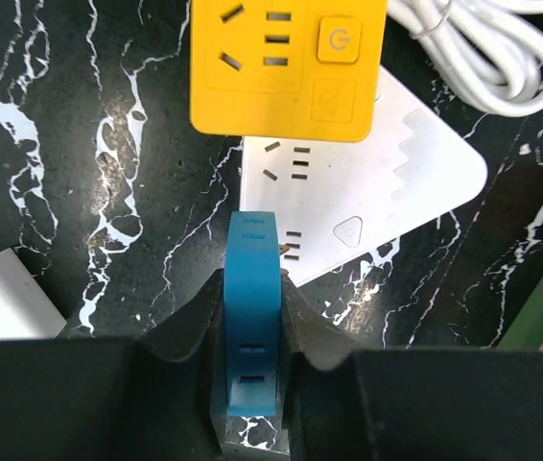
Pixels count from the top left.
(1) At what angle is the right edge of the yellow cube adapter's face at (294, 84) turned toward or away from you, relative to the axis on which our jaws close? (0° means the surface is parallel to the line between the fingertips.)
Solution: toward me by 7 deg
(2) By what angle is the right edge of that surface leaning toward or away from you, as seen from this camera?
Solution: toward me by 2 deg
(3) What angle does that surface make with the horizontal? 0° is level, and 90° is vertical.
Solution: 11 deg
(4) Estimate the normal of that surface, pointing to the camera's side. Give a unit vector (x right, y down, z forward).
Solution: [-0.09, 0.30, -0.95]
